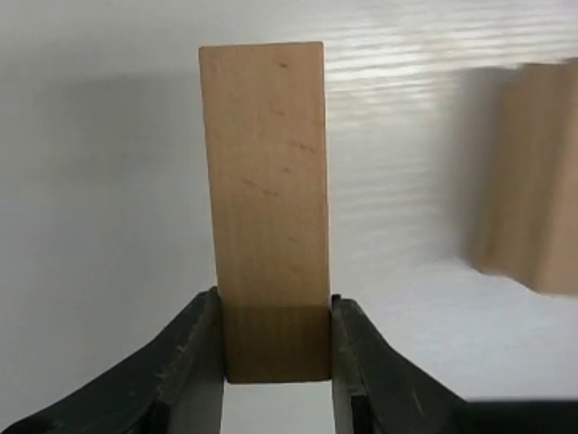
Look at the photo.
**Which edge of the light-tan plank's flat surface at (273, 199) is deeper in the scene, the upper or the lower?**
Lower.

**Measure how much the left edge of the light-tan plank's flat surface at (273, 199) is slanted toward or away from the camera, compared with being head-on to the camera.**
2 degrees away.

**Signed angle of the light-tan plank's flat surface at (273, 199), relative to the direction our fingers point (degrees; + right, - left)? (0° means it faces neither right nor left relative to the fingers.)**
1

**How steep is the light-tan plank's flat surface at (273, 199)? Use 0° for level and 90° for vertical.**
3 degrees.

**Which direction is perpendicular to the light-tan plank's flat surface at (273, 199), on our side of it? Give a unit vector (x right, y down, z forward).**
[0.00, 0.23, -0.97]

